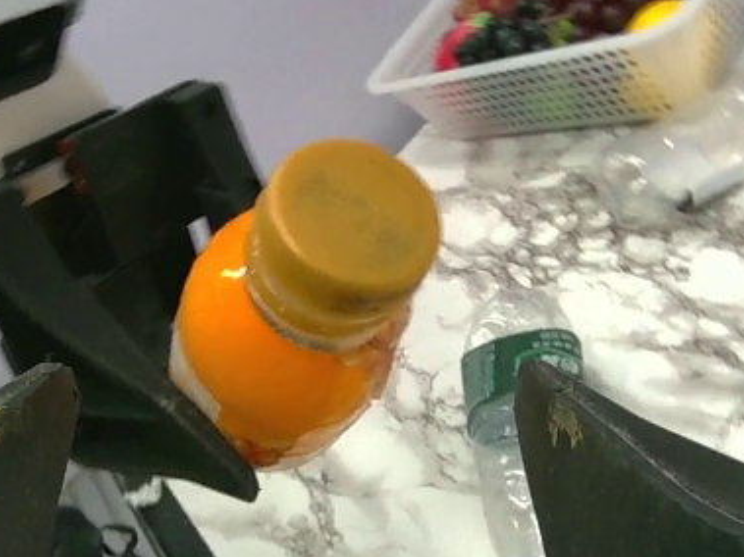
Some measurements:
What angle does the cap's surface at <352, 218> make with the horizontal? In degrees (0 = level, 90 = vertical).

54 deg

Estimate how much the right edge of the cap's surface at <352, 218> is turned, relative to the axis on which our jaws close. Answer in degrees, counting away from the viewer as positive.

13

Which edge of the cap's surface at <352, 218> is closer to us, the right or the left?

left

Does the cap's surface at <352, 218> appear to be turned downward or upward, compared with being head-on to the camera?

up

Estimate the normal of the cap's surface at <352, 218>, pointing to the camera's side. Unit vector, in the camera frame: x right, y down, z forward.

x=0.28, y=-0.50, z=-0.82

